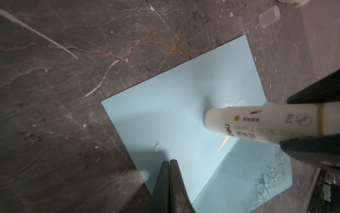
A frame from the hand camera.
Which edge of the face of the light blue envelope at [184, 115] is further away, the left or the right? the right edge
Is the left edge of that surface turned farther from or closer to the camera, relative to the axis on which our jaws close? closer to the camera
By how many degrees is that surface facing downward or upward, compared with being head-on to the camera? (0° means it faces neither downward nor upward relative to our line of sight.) upward by 2°
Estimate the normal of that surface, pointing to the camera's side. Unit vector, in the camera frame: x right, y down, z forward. [0.50, -0.09, -0.86]
